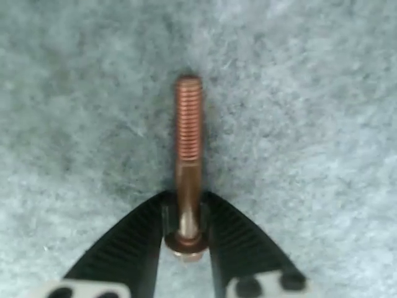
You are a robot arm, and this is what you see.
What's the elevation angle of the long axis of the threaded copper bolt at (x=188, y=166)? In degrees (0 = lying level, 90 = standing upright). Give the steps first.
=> Ends: upper (x=190, y=75); lower (x=187, y=260)
Axis, lower to upper (right, down, forward): x=0.03, y=-0.93, z=-0.36
Up: x=0.10, y=0.52, z=-0.85
Result: 10°
